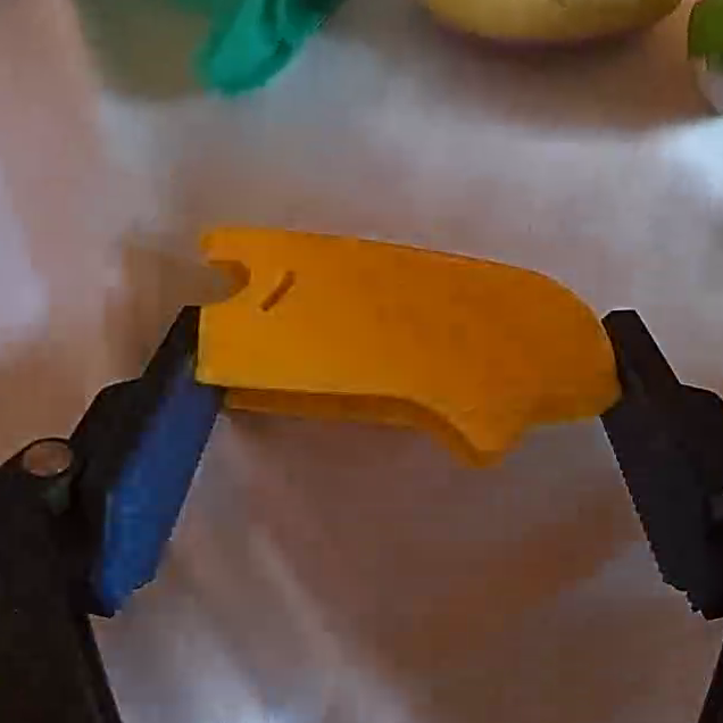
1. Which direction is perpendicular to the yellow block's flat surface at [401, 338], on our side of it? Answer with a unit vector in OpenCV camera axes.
x=-0.04, y=-0.37, z=-0.93
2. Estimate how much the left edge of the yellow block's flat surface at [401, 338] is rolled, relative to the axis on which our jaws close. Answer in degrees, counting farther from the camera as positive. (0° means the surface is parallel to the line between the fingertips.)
0
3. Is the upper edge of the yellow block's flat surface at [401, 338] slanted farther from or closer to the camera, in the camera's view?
Farther.
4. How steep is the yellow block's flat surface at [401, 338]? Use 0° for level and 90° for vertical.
9 degrees.
